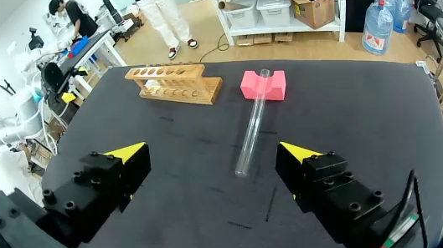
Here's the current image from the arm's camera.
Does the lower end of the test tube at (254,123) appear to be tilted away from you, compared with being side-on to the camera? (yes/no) no
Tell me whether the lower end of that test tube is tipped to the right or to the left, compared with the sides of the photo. to the left
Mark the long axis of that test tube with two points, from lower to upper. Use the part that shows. (239,176) and (266,69)
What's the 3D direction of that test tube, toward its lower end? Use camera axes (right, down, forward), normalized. x=-0.29, y=0.92, z=-0.25
